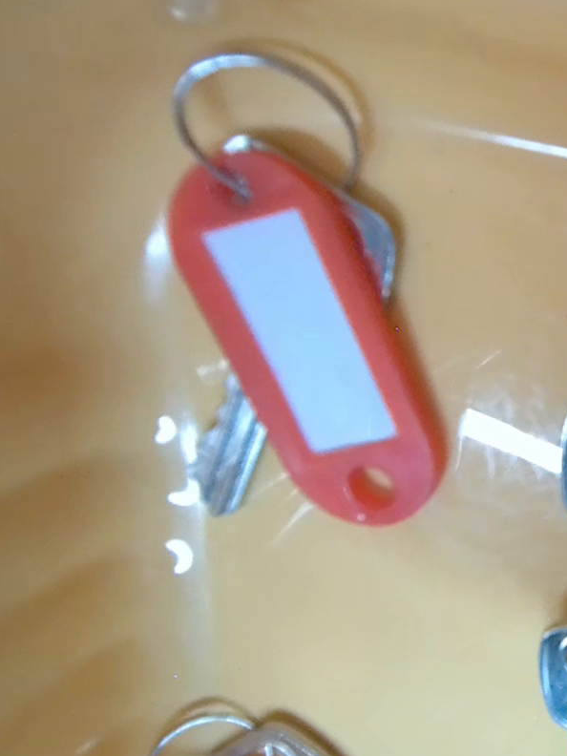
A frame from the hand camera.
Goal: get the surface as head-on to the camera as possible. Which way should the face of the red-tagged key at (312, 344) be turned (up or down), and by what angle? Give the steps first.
Normal (right, down, forward): x=-0.51, y=0.38, z=-0.77
Result: Turn it up by 23°.

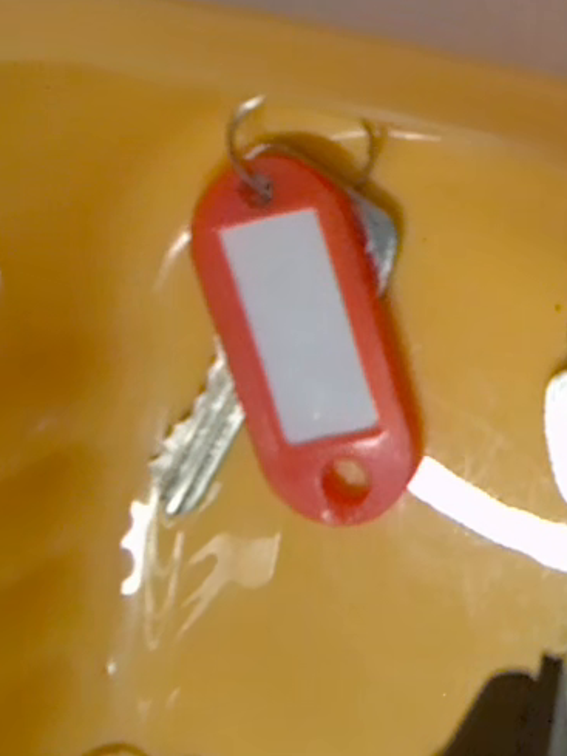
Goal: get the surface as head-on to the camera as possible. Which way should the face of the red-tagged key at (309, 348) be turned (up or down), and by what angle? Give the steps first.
Normal (right, down, forward): x=-0.41, y=0.36, z=-0.84
Result: Turn it up by 22°.

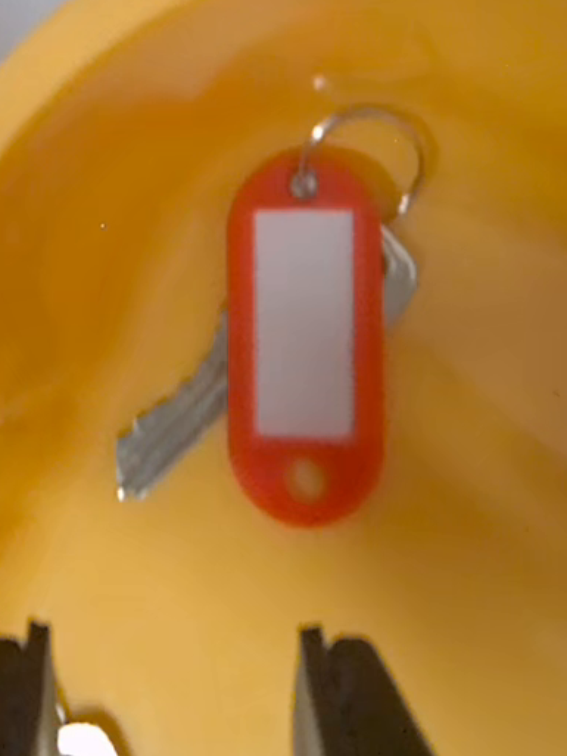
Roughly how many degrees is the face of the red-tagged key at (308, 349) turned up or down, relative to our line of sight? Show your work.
Normal (right, down, forward): x=-0.05, y=0.12, z=-0.99
Result: Down by 5°.

